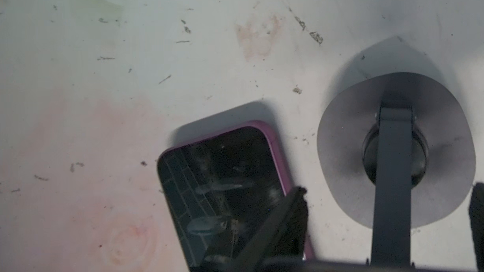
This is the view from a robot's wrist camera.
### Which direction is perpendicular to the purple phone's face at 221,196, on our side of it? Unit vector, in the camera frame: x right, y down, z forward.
x=-0.49, y=0.32, z=-0.81

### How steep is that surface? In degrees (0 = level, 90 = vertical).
2°

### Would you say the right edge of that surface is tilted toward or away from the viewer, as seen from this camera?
Toward the viewer

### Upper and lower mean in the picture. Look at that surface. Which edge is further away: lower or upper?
The lower edge

